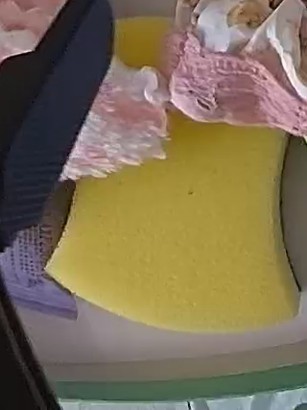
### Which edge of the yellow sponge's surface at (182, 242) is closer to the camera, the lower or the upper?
upper

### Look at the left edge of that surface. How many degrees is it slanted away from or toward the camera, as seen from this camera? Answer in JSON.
{"direction": "away", "degrees": 16}

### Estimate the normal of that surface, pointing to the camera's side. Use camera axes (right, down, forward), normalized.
[-0.31, 0.22, -0.92]

